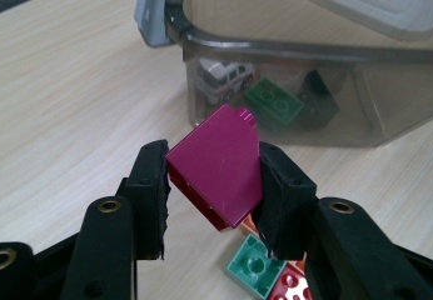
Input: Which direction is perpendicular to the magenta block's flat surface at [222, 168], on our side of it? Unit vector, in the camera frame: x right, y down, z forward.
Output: (0.16, -0.32, -0.93)
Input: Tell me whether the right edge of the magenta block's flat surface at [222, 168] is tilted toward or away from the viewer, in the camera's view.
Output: Away
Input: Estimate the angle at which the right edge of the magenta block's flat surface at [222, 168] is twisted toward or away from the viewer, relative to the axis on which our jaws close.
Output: 3° away
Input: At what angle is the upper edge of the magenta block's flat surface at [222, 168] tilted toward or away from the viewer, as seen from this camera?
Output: 15° away
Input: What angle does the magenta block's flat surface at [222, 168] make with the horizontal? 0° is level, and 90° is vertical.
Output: 9°
